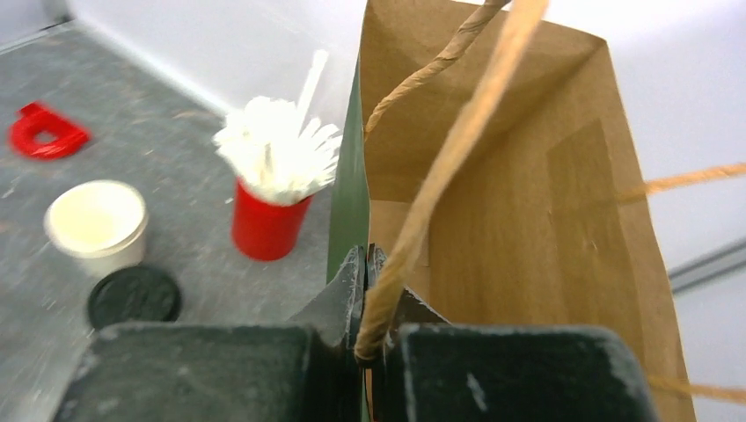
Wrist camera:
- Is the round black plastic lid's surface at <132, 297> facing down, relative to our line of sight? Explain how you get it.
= Normal (right, down, forward): [0.28, -0.50, -0.82]
Result: no
